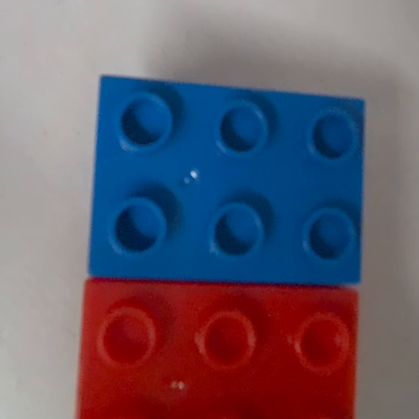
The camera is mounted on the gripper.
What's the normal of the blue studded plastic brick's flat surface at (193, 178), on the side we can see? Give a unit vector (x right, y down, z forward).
x=0.10, y=-0.04, z=-0.99
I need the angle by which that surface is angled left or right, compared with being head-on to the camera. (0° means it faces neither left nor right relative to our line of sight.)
4 degrees right
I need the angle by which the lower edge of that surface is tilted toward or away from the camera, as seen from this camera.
5 degrees toward
